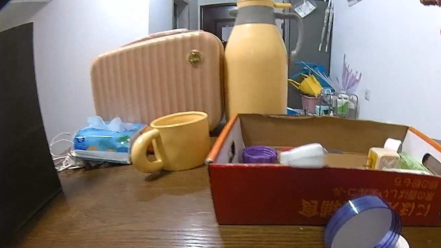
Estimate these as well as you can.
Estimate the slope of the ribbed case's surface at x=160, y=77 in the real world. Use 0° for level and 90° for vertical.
89 degrees
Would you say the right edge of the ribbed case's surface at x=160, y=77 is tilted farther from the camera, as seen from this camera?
No
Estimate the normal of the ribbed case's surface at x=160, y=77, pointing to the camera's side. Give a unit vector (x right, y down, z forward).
x=-0.09, y=0.24, z=-0.97
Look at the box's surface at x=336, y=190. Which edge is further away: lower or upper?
Lower
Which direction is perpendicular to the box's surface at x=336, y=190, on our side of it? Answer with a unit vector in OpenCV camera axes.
x=-0.17, y=0.31, z=-0.94
